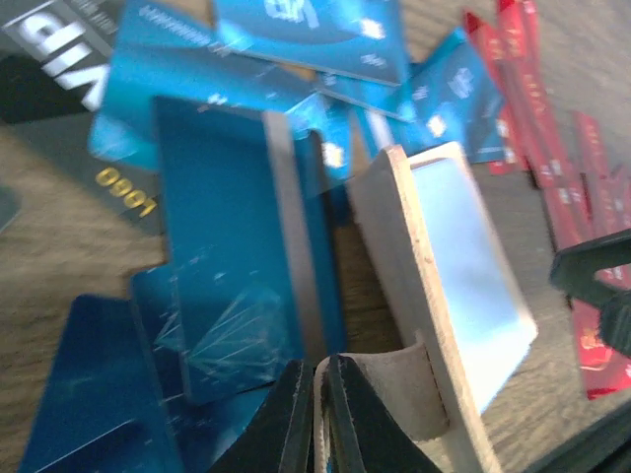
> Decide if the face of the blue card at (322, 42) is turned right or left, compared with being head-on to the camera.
right
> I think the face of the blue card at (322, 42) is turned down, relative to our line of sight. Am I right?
nope
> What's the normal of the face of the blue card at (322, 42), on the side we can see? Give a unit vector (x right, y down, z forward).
(0.56, -0.22, -0.80)
